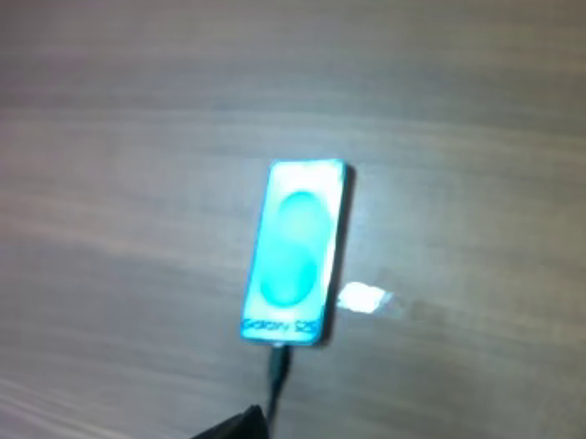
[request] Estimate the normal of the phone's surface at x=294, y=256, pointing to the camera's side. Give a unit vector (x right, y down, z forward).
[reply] (-0.57, -0.28, -0.77)
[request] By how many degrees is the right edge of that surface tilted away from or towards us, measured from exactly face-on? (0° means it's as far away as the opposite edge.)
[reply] Towards us by 36°.
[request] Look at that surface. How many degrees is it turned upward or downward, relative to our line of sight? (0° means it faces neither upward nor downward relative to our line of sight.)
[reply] Upward by 16°.
